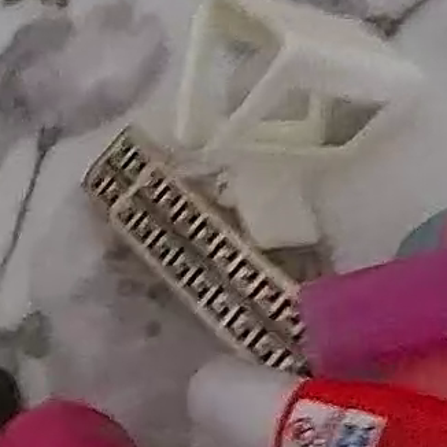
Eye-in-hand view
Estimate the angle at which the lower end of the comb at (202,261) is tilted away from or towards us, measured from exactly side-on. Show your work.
Ends: lower (308,369); upper (104,148)
Axis, upper to lower (right, down, forward): [0.61, 0.60, -0.52]
Result: 32 degrees towards.

